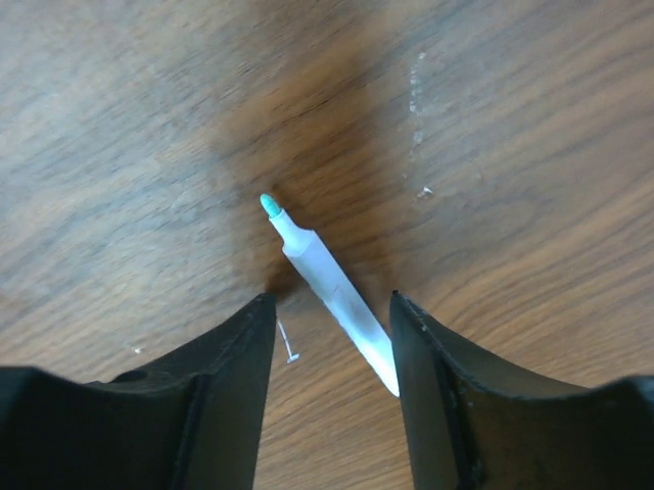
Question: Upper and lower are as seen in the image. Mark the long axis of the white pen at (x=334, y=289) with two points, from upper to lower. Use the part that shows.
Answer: (x=263, y=194) and (x=407, y=388)

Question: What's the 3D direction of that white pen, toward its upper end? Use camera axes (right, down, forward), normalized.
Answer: x=-0.51, y=-0.73, z=-0.46

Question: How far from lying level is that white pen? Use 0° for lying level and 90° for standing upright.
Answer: 2 deg

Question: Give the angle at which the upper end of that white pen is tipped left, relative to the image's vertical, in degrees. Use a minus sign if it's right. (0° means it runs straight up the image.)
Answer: 37

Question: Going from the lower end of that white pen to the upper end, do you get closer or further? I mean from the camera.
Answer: closer

